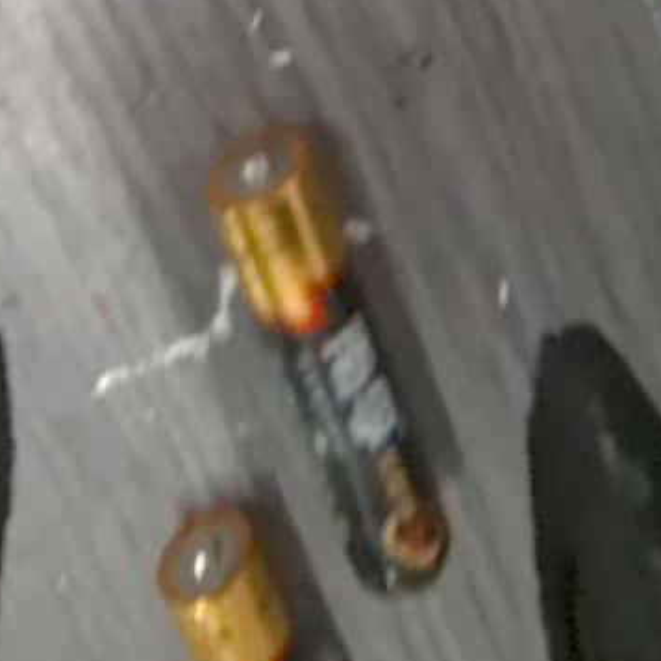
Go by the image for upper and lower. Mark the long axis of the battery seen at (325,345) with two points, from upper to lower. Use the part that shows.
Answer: (249,132) and (413,590)
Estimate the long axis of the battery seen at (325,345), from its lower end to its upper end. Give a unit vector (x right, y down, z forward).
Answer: (-0.31, -0.73, -0.61)
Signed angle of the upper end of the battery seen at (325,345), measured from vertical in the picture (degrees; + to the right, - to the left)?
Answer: -20
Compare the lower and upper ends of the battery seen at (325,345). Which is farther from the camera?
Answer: The lower end
